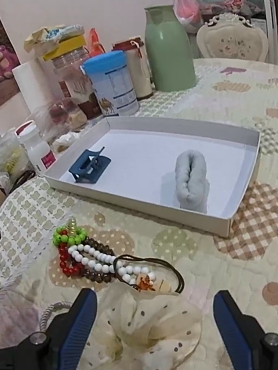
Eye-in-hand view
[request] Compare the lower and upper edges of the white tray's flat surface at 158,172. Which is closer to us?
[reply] Lower.
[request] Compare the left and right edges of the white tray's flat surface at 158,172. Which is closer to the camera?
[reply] Right.
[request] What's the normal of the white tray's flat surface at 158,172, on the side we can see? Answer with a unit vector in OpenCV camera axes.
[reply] [-0.25, -0.73, -0.64]
